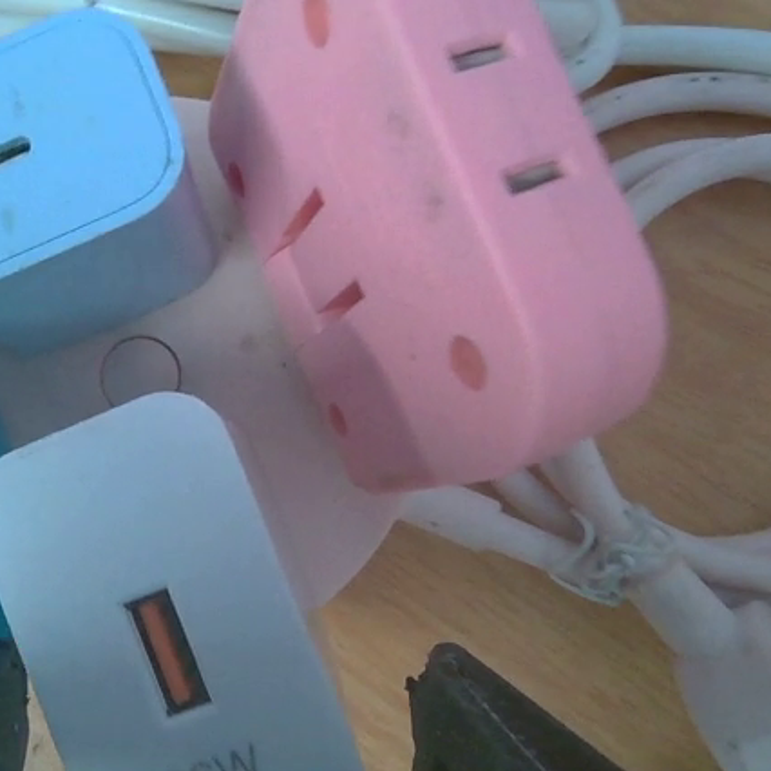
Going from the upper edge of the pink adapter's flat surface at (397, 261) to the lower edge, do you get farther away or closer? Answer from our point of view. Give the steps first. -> Normal (right, down, forward): (-0.80, 0.33, -0.51)
Result: farther away
